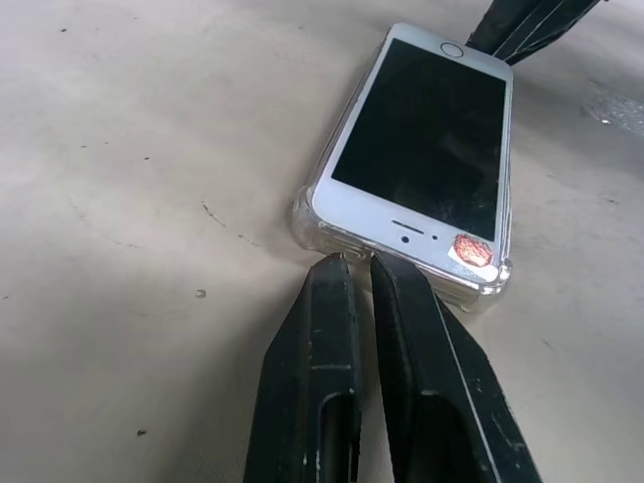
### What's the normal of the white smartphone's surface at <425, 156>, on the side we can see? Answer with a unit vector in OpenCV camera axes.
(0.18, -0.53, -0.83)

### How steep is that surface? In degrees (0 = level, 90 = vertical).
5 deg

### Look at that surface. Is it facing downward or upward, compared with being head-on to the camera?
Upward

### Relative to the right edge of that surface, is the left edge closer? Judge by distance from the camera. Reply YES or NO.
YES

